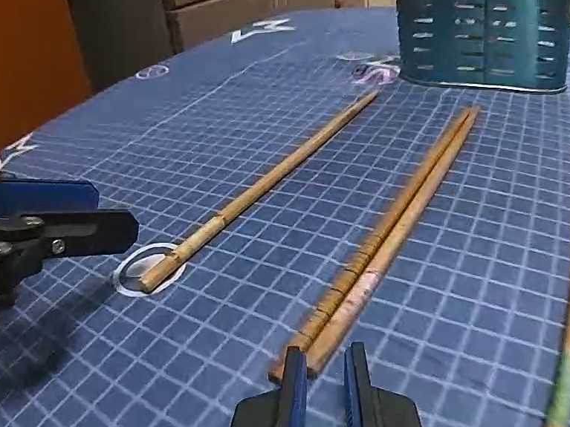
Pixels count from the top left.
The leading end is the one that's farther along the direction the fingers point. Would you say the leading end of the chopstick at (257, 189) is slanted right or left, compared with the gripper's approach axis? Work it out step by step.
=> Ends: right (376, 93); left (142, 289)
Axis, left to right (right, down, forward): [0.55, -0.53, 0.65]
Fingers: [0.08, -0.20, 0.98]
Result: Right
